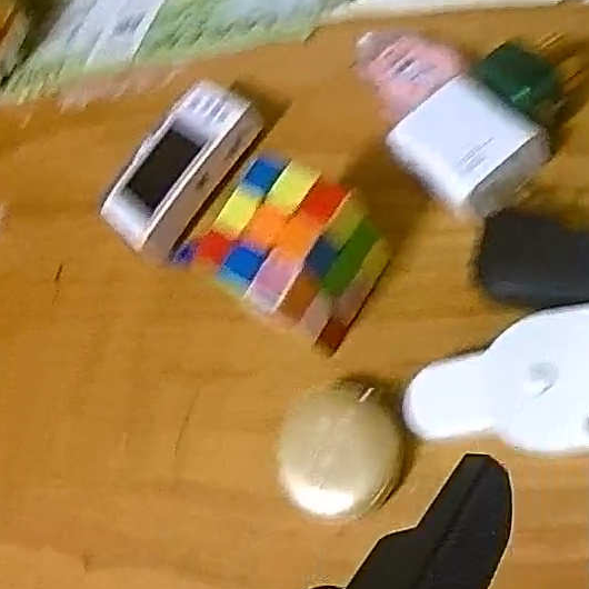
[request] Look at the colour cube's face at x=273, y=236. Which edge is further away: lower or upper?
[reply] The upper edge.
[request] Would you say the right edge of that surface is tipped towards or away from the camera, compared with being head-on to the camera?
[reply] Towards the camera.
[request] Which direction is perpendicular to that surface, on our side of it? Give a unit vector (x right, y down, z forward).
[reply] (-0.44, -0.41, -0.80)
